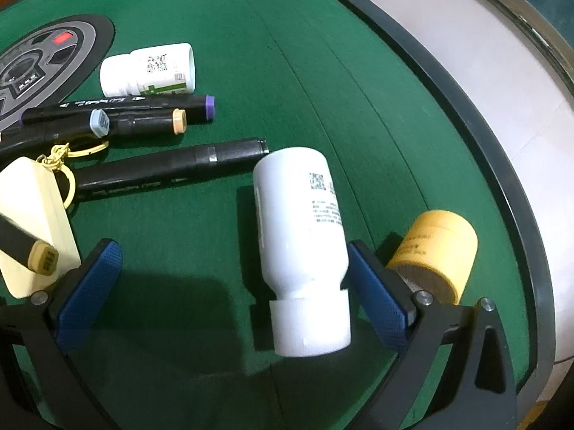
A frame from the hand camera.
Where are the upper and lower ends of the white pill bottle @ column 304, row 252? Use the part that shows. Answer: column 288, row 148 and column 313, row 355
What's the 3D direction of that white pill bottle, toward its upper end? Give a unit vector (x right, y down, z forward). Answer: [-0.13, -0.96, 0.26]
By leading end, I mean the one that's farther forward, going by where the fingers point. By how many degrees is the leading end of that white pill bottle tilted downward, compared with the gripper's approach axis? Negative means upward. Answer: -48
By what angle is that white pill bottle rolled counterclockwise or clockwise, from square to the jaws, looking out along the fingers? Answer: 5° counterclockwise
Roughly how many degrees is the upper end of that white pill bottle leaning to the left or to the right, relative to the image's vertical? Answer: 7° to the left
